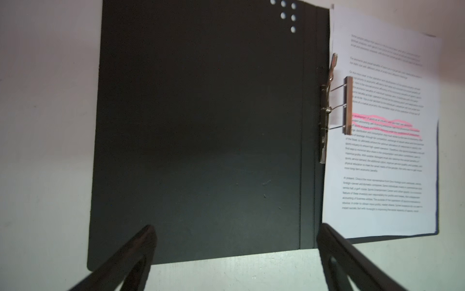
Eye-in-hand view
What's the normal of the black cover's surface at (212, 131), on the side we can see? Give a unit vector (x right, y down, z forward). [0.21, -0.02, -0.98]
